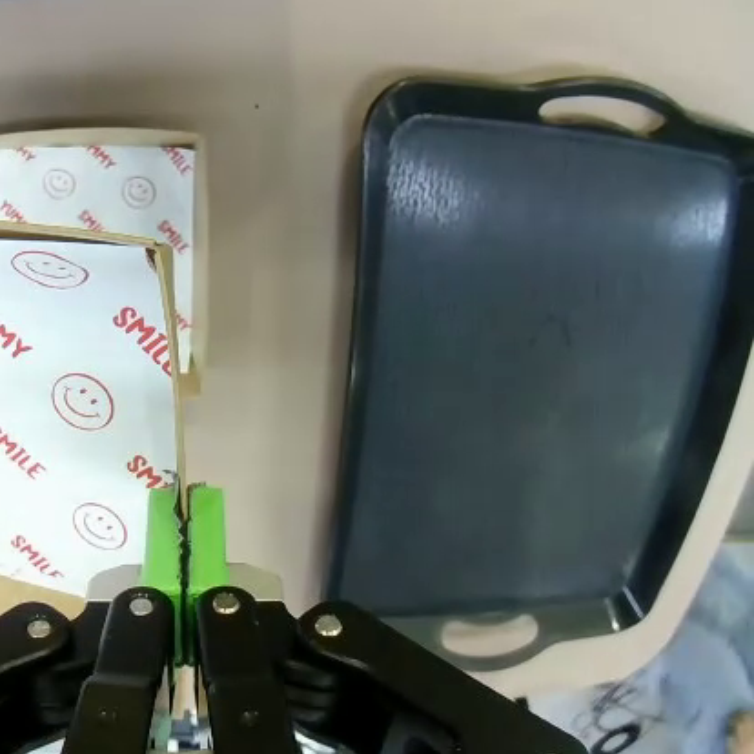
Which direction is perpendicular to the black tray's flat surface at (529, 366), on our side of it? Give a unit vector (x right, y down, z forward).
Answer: (0.19, 0.43, -0.88)
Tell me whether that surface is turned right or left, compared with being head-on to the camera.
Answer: right
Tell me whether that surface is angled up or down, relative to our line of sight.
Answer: down
